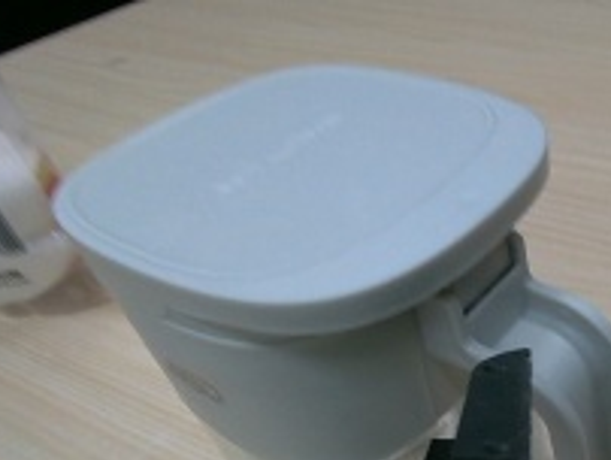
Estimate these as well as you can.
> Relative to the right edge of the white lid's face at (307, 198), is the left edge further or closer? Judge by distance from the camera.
further
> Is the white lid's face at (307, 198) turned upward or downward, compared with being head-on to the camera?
up
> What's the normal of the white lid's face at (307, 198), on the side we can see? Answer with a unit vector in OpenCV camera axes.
(-0.26, -0.81, -0.53)
